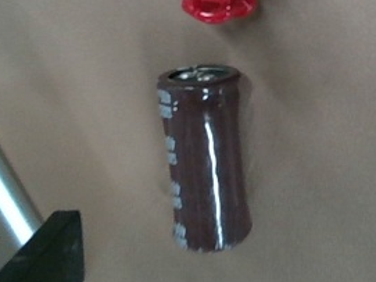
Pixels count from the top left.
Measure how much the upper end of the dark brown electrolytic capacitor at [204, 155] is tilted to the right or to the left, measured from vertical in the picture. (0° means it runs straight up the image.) 4° left.
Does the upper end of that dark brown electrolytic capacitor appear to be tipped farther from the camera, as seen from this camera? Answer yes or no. No.
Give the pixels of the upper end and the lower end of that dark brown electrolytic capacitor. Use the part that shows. [197, 65] and [211, 252]
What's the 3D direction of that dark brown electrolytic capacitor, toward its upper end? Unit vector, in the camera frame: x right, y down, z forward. (-0.09, -0.94, -0.32)
